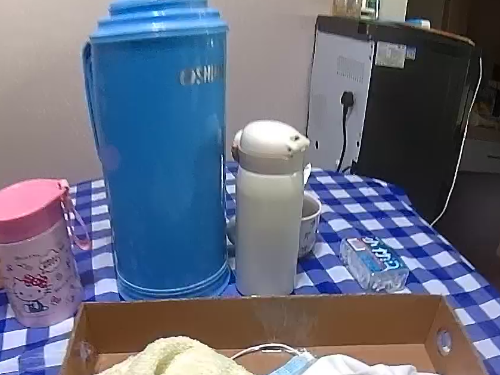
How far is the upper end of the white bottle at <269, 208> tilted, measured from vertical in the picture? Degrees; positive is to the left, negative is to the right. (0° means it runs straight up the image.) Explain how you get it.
Ends: upper <275, 120>; lower <263, 296>
Result: -4
